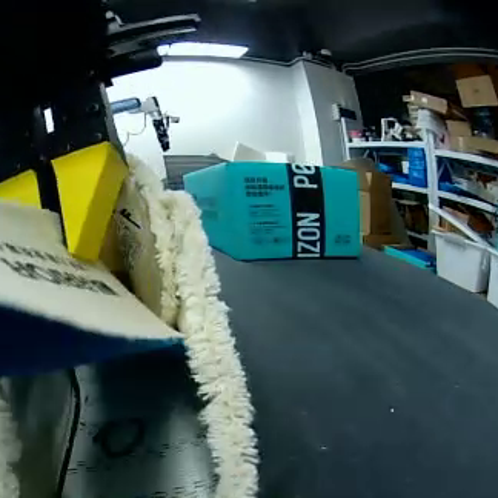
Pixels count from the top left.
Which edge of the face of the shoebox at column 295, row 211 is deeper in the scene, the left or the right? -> right
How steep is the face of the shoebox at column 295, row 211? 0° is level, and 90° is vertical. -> 89 degrees
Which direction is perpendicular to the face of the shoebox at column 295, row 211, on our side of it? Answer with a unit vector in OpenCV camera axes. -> (0.36, 0.17, -0.92)
